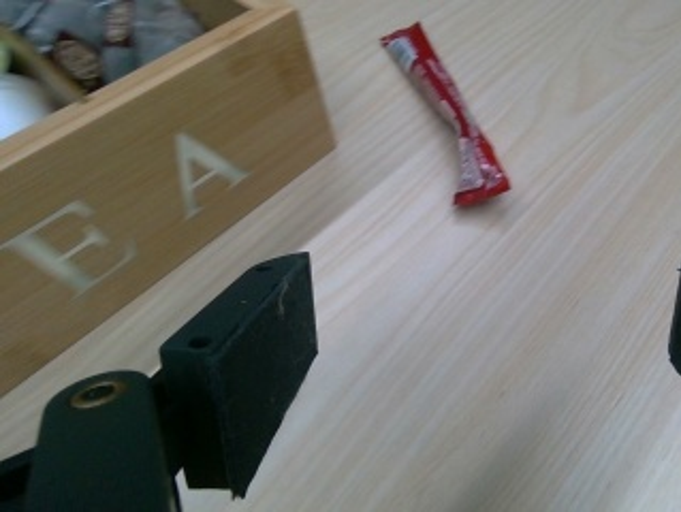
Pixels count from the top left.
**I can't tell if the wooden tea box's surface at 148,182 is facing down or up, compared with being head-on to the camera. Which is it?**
Down

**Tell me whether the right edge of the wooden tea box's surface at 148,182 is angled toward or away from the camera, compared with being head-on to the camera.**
Away from the camera

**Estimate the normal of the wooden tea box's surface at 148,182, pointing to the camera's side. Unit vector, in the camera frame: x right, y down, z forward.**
(0.66, 0.53, -0.53)

